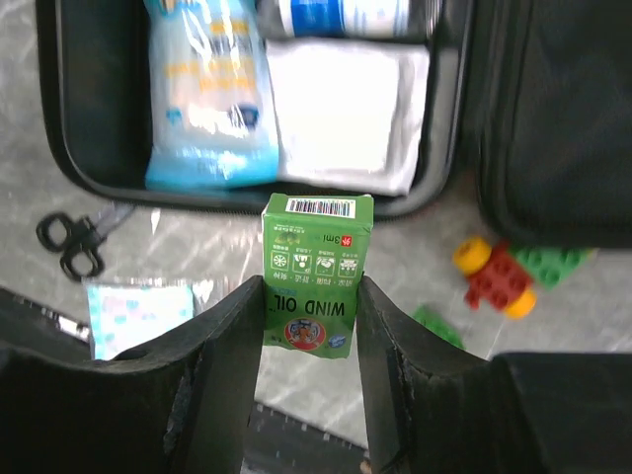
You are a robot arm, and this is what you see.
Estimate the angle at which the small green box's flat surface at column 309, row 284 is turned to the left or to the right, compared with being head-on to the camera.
Left by 5°

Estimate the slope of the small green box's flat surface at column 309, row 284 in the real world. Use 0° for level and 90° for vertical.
15°

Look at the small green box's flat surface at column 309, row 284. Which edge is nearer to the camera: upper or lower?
Upper

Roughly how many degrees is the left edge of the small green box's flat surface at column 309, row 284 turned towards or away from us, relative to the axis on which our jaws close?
Away by 2°

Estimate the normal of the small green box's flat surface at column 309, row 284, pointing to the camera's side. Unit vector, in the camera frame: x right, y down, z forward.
[-0.06, 0.42, -0.91]

